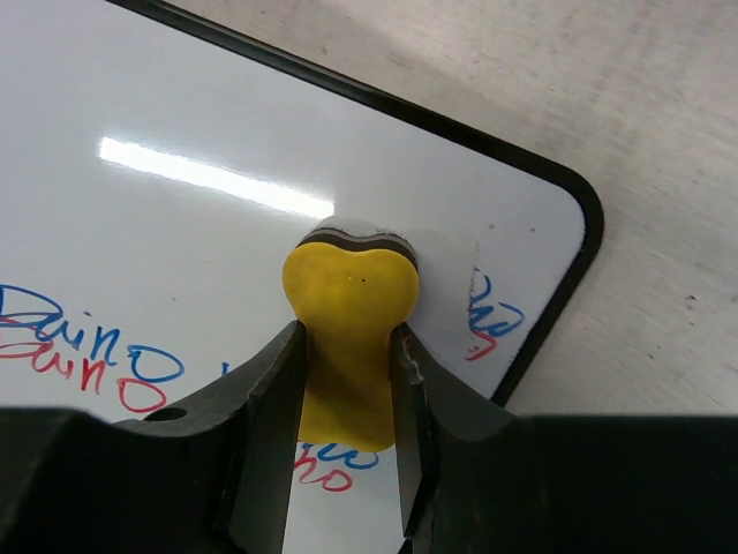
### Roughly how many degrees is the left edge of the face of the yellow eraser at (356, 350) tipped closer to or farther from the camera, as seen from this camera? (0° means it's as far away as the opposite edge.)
7 degrees farther

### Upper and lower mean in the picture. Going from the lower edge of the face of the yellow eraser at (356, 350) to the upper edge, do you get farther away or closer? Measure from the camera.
closer

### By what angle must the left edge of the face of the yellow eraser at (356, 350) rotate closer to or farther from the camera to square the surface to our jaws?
turn it 5 degrees closer to the camera

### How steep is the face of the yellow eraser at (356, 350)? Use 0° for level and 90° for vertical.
32 degrees

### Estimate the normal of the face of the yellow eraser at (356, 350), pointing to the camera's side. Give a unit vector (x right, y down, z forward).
(-0.08, 0.38, -0.92)

